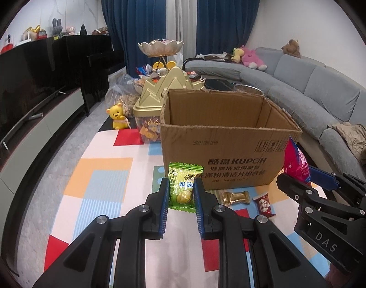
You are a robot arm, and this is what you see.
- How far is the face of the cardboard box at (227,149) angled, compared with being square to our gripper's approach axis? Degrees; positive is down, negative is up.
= 27
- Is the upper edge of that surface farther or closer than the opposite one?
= Closer
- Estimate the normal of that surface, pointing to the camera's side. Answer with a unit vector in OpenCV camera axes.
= (0.01, 0.65, -0.76)
